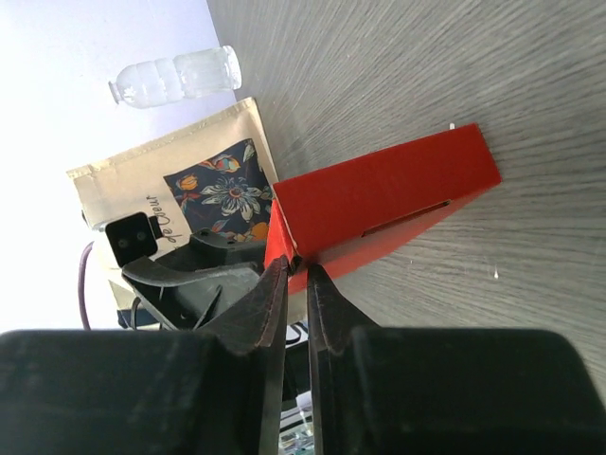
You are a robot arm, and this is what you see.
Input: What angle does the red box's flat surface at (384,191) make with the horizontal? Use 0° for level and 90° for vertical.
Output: 88°
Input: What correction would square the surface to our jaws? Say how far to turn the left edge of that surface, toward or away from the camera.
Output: turn it 7° away from the camera
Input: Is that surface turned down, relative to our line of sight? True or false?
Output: false
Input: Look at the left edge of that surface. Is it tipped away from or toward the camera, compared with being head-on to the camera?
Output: toward the camera
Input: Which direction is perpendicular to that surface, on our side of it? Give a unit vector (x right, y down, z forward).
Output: [0.12, -0.18, -0.98]
